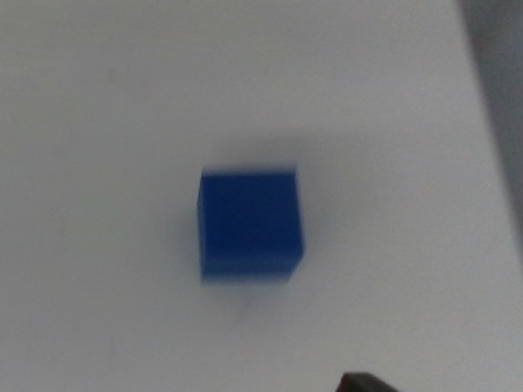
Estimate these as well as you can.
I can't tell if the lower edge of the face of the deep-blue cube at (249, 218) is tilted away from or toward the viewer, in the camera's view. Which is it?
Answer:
Toward the viewer.
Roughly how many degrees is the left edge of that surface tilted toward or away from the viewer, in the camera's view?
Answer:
Toward the viewer by 6°.
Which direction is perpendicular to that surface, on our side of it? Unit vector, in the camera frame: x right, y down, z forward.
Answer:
[0.12, -0.40, -0.91]
